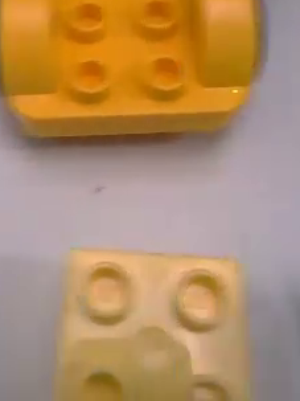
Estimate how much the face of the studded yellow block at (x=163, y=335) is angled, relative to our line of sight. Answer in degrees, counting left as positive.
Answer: -9
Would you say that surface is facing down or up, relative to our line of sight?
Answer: up
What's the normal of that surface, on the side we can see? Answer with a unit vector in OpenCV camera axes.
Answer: x=0.14, y=-0.39, z=-0.91
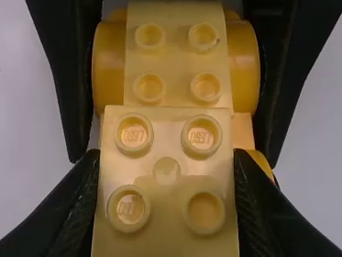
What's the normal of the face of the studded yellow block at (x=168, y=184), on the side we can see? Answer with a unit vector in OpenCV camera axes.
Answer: x=-0.03, y=-0.21, z=-0.98
